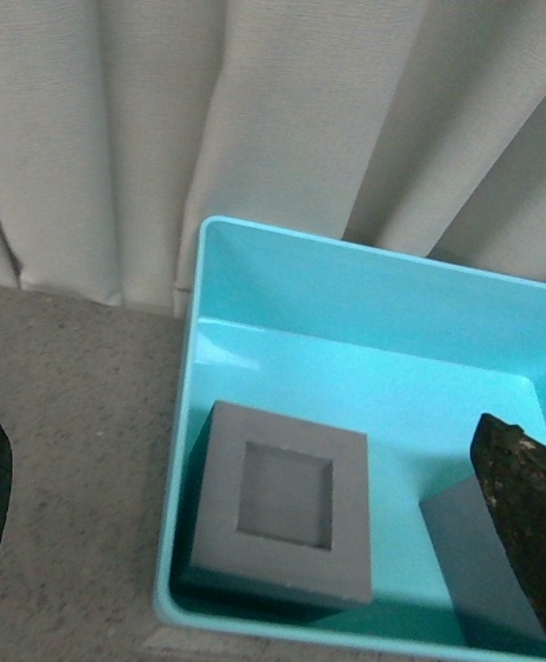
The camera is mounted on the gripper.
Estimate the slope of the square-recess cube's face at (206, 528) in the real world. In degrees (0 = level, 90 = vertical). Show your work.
Normal (right, down, forward): [0.29, -0.61, -0.74]
Up: [0.30, -0.57, -0.77]
Result: 3°
